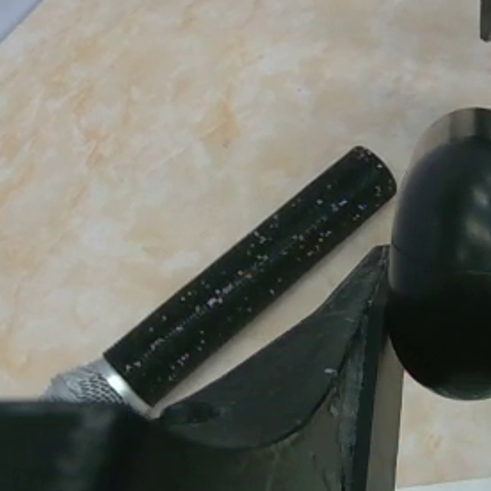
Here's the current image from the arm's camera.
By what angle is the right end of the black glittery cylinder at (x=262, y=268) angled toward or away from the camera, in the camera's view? Away from the camera by 10 degrees.
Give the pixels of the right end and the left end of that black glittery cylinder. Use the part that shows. (x=383, y=163) and (x=127, y=384)
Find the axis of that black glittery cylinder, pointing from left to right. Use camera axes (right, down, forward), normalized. (0.75, -0.64, 0.17)
